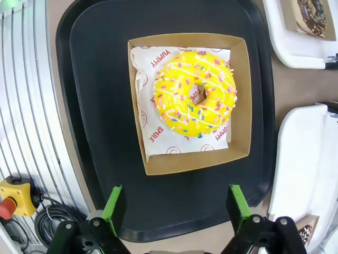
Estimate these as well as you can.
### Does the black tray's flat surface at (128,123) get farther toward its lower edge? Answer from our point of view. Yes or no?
yes

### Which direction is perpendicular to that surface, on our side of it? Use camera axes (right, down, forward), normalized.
[0.16, 0.20, -0.97]

